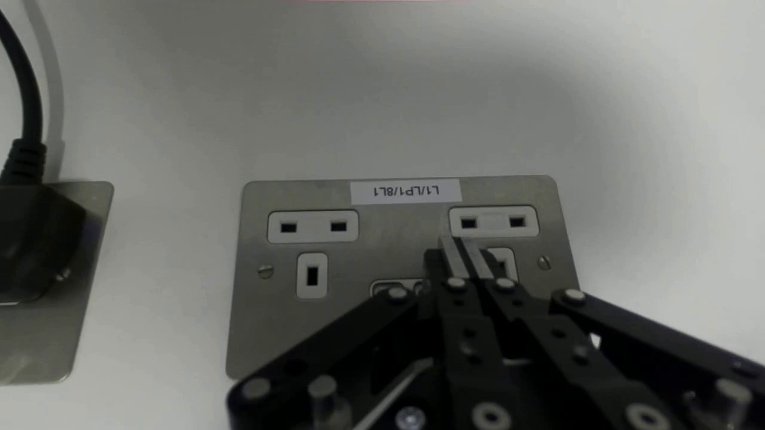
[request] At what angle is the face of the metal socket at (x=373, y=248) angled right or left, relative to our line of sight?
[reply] 1° right
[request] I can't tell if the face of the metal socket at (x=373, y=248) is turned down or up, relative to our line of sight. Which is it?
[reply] Up
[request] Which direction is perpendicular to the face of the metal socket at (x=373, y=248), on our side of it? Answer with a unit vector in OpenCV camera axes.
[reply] (0.03, -0.37, -0.93)
